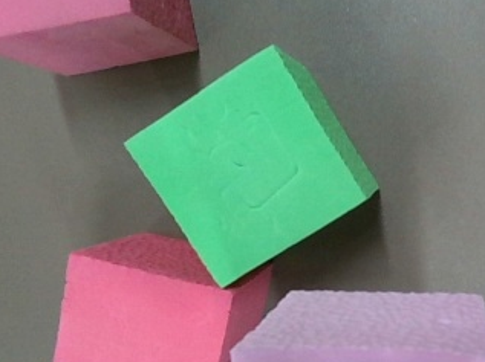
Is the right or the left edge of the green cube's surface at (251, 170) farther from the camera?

left

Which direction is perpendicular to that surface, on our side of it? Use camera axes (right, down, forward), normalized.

x=-0.27, y=0.04, z=-0.96

